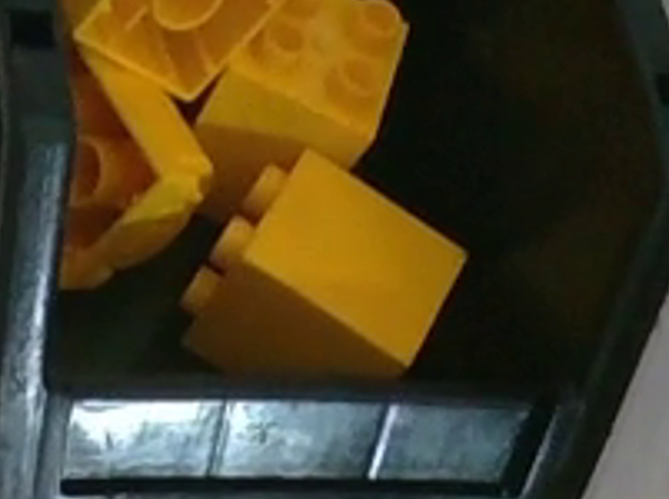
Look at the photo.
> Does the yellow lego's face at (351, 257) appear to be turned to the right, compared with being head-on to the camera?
yes
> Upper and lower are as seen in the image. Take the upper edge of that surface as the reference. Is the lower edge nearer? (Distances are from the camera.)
yes
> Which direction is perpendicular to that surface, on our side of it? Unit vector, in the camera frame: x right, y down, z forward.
x=0.43, y=-0.53, z=-0.73
